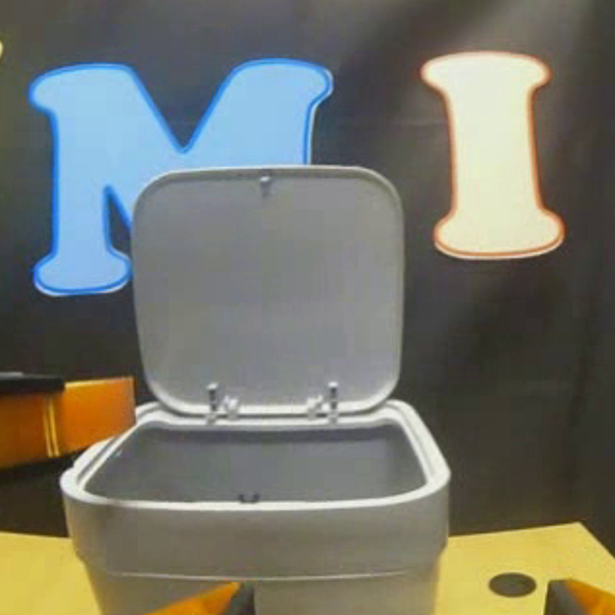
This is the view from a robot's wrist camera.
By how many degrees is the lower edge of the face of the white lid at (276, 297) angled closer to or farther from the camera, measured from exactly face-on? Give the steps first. Normal (right, down, forward): x=0.05, y=0.20, z=-0.98
Result: 11° farther from the camera
